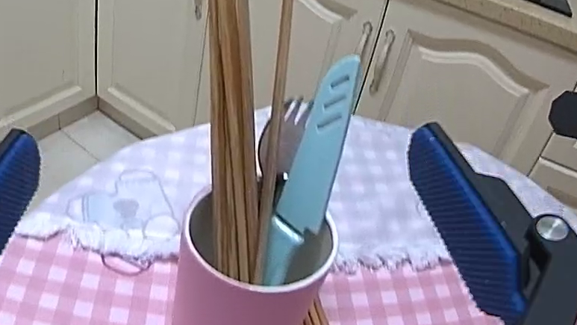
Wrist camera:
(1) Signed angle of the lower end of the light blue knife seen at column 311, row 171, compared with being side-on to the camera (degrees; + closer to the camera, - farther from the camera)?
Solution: -15
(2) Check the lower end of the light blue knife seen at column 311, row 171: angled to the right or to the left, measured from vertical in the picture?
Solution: left
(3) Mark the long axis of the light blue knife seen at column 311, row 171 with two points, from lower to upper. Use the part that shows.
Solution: column 268, row 286 and column 349, row 53
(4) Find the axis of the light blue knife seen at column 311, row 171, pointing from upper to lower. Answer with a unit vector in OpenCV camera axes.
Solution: [-0.30, 0.92, 0.24]
